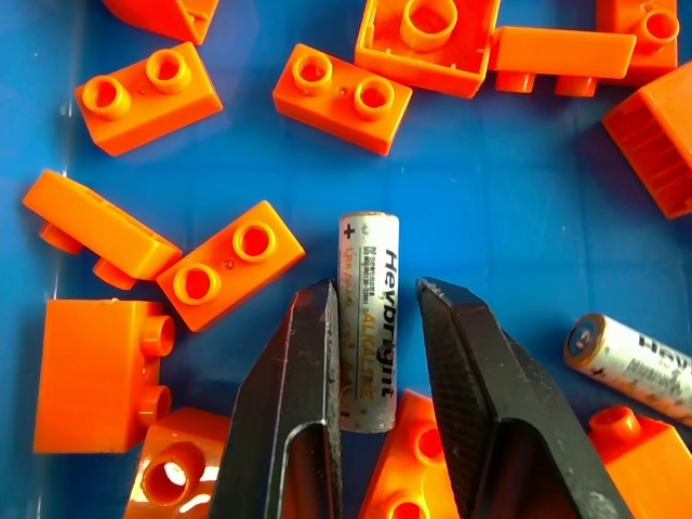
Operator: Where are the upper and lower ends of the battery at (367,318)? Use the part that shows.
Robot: (365,212) and (370,432)
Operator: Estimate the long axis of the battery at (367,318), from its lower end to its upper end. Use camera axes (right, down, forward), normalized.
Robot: (-0.01, -0.97, 0.24)
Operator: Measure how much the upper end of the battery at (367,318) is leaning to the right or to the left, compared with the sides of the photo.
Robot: 1 degree to the left
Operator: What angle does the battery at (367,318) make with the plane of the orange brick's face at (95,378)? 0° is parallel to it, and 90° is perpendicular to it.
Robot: 8 degrees
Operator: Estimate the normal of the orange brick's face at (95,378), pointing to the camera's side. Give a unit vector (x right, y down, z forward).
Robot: (0.03, -0.10, -0.99)
